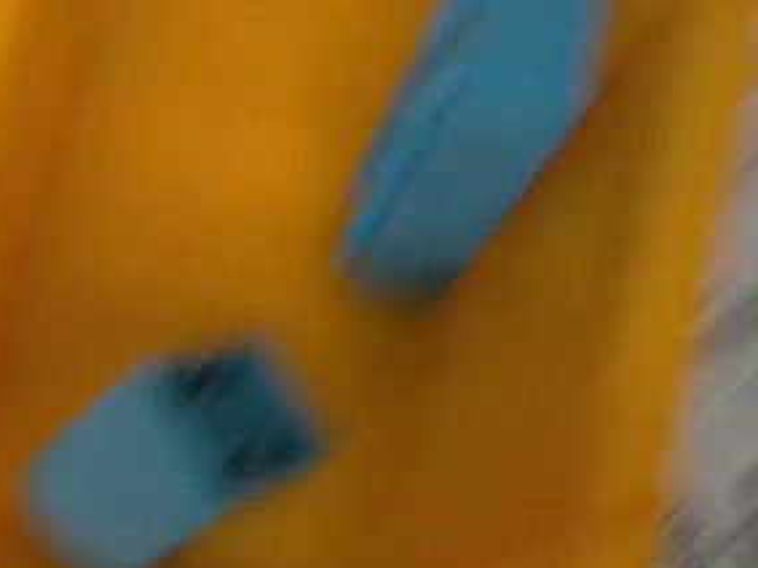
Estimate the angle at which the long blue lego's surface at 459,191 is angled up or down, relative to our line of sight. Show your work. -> Normal (right, down, forward): [-0.06, 0.87, -0.50]
Result: 56° down
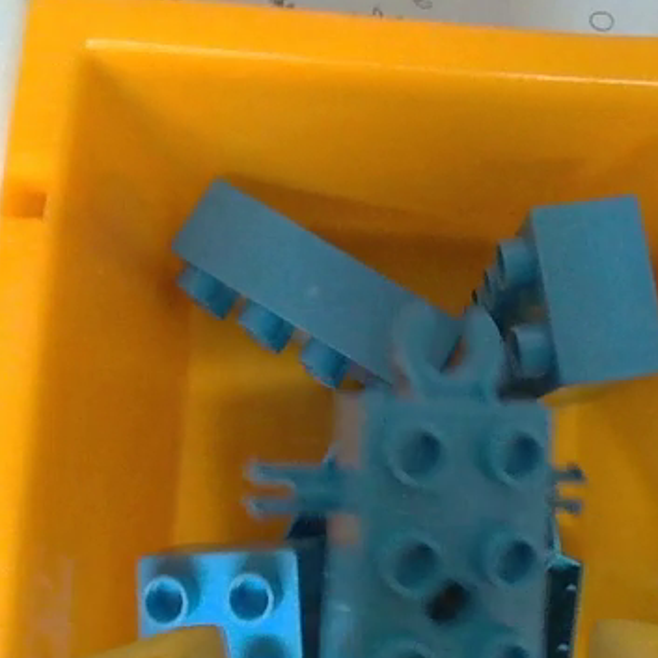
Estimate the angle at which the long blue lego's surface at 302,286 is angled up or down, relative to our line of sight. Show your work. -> Normal (right, down, forward): [-0.03, -0.17, -0.98]
Result: 13° up
